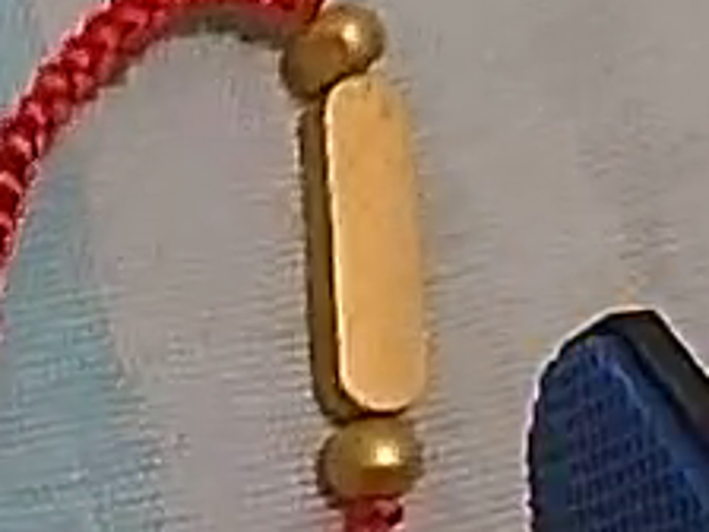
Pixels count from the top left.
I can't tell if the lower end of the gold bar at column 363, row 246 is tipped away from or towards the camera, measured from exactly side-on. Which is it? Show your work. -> Ends: lower column 369, row 418; upper column 353, row 73
Axis, upper to lower (right, down, forward): (0.05, 0.97, -0.26)
Result: Towards the camera
